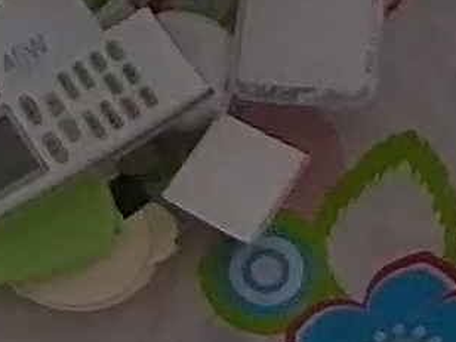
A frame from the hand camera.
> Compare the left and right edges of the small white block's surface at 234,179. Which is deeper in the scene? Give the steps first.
Normal (right, down, forward): (-0.16, -0.12, -0.98)
Result: The left edge
